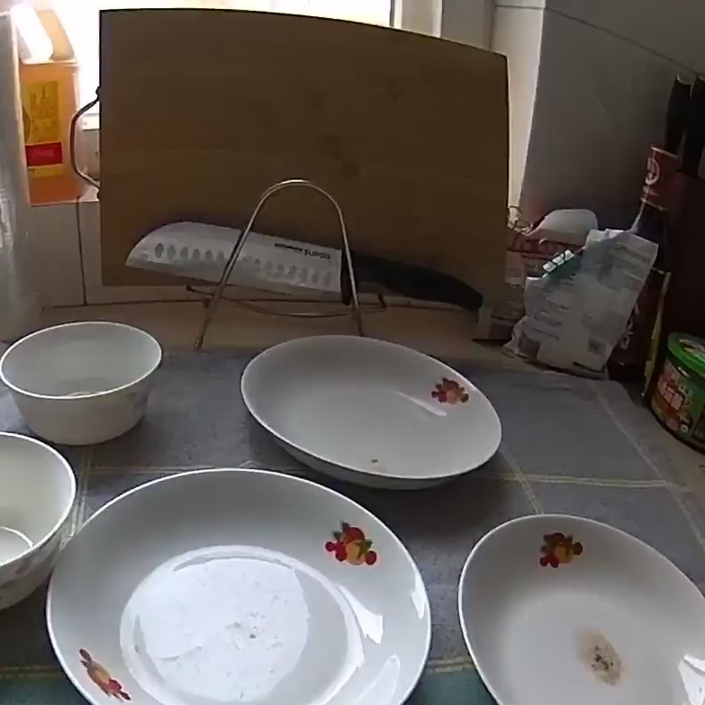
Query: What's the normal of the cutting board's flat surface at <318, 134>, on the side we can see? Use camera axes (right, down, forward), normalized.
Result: x=0.27, y=0.15, z=-0.95
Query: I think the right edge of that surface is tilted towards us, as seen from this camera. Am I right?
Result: no
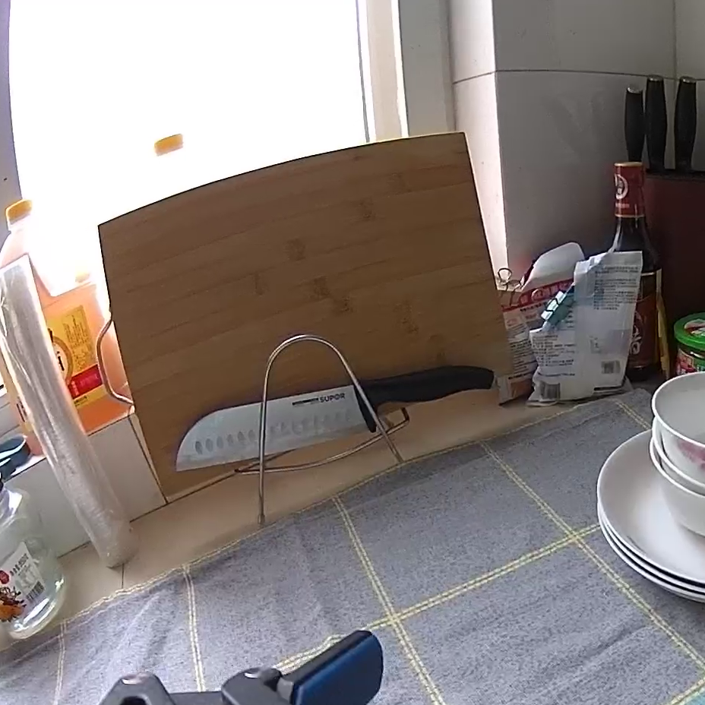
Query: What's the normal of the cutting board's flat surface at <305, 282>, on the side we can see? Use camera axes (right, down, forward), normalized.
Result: x=0.16, y=-0.02, z=-0.99
